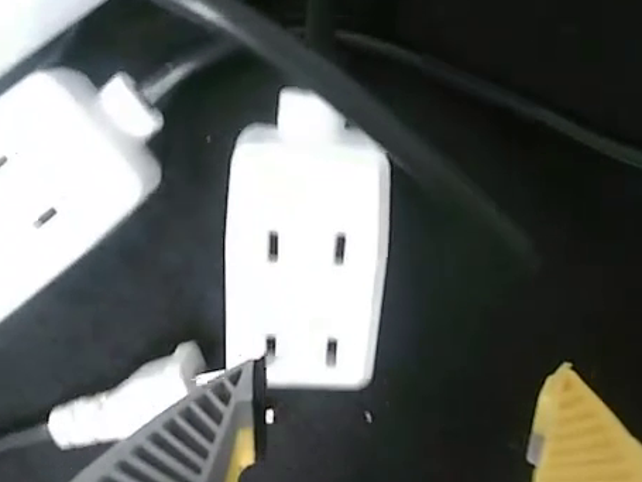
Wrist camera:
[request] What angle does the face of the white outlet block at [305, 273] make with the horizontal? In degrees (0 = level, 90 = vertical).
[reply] 2 degrees
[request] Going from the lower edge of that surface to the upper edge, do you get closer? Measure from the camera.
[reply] yes
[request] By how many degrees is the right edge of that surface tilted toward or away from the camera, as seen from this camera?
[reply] toward by 1 degree
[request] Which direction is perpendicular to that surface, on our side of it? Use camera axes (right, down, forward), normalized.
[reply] [0.00, 0.34, -0.94]
